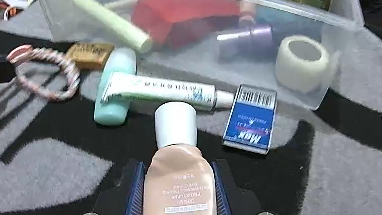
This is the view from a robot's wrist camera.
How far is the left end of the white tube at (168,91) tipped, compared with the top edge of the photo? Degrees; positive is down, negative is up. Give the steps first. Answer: Ends: left (103,82); right (233,100)
Result: -8
